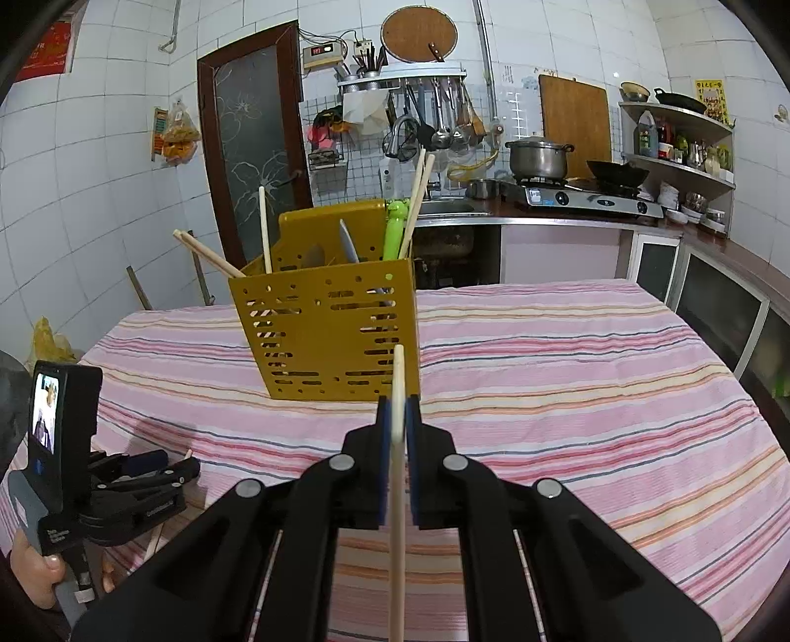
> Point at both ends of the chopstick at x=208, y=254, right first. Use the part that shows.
x=242, y=279 and x=174, y=229
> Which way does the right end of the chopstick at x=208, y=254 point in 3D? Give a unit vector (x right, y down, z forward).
(0.51, 0.46, 0.73)
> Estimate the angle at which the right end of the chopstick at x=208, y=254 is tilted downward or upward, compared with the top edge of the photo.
down by 36°
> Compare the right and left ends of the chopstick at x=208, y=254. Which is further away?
right
